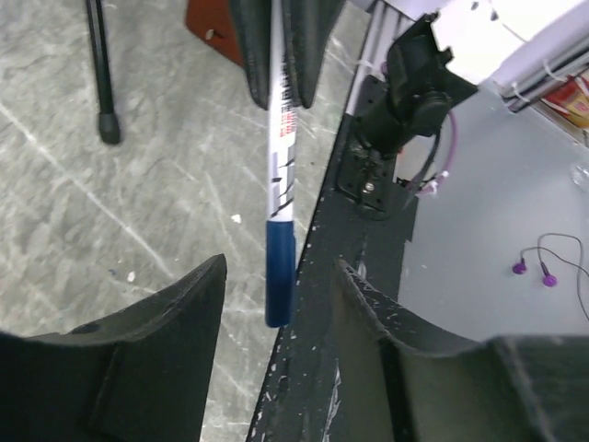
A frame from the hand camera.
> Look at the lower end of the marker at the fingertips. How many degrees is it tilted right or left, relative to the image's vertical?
0 deg
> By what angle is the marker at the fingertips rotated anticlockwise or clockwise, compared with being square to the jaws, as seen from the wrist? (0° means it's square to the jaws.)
1 deg anticlockwise
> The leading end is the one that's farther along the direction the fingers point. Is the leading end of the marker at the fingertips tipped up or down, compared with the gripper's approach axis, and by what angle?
49 deg up
